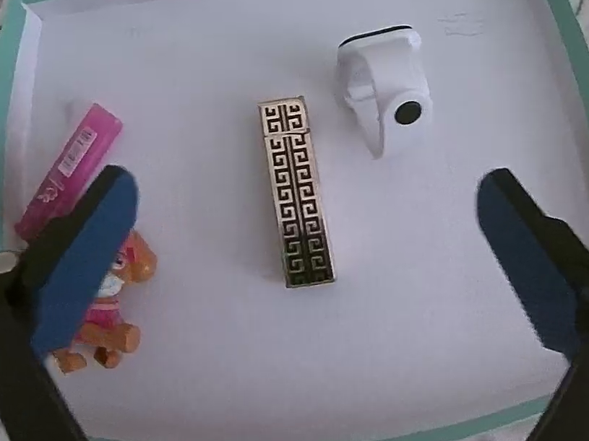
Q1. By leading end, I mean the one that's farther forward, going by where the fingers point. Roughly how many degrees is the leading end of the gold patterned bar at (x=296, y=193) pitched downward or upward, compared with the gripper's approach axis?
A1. 50° up

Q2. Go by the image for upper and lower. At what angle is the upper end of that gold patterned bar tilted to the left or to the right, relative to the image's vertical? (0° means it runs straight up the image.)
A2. 9° left

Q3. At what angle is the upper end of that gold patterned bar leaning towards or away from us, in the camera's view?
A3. 7° away

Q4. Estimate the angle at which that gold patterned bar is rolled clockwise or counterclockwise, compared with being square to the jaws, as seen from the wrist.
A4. 12° CCW

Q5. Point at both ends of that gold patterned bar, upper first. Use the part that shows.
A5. (x=282, y=98) and (x=312, y=286)

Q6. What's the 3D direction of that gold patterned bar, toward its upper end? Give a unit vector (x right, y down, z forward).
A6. x=-0.15, y=-0.99, z=0.05

